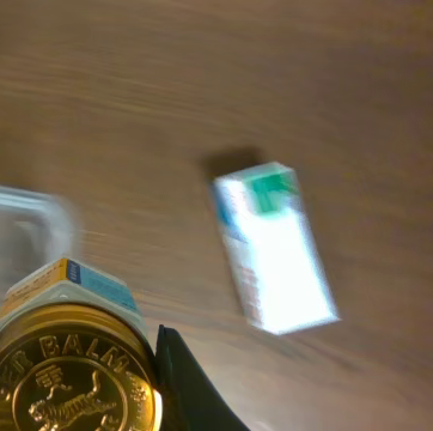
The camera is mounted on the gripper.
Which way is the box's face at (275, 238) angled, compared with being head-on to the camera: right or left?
right

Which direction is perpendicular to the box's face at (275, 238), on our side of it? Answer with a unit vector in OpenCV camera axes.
x=0.34, y=-0.07, z=-0.94

